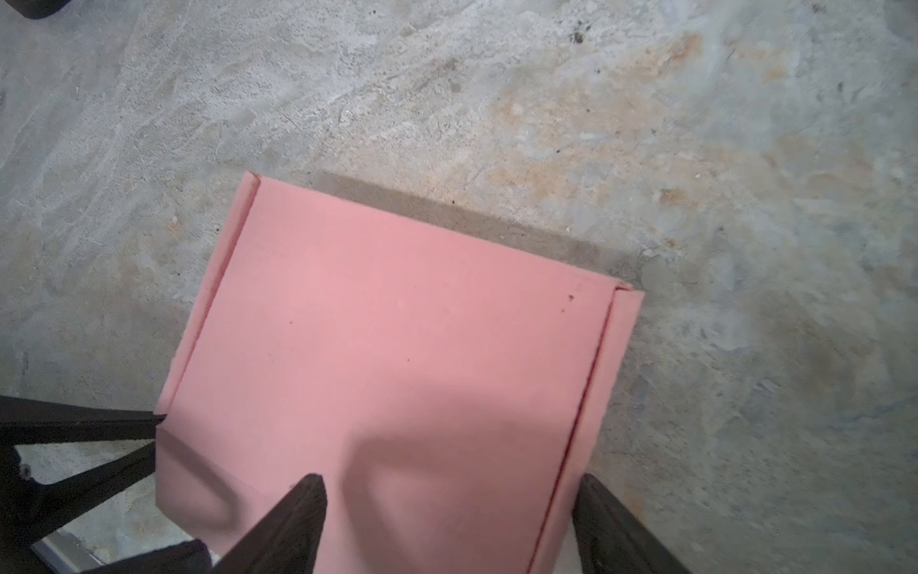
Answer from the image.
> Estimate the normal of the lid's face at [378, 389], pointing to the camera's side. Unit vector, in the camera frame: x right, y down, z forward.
[-0.21, -0.21, -0.96]
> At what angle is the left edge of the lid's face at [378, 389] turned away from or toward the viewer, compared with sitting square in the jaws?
away by 15 degrees
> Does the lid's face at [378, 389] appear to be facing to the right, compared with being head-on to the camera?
no
